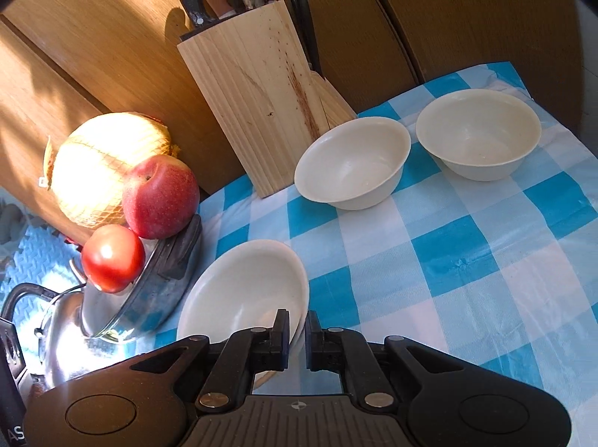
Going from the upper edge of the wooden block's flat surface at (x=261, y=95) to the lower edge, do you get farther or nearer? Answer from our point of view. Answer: farther
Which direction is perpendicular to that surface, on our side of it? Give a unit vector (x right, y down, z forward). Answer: (0.05, 0.71, -0.70)
